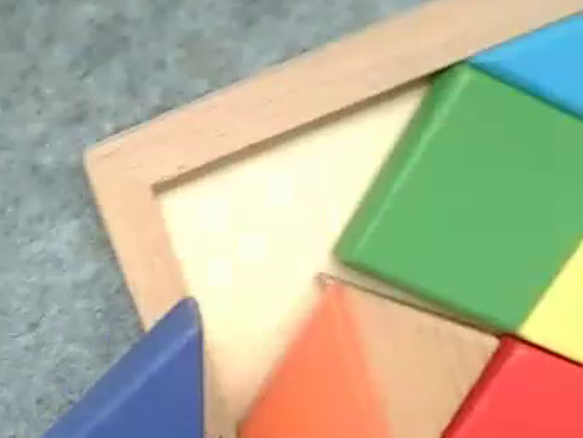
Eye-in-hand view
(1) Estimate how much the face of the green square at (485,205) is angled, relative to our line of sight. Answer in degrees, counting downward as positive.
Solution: 12
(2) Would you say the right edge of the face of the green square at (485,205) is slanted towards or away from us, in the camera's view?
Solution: Away from us
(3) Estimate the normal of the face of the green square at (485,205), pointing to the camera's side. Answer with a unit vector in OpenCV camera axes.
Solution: (0.26, 0.19, -0.95)
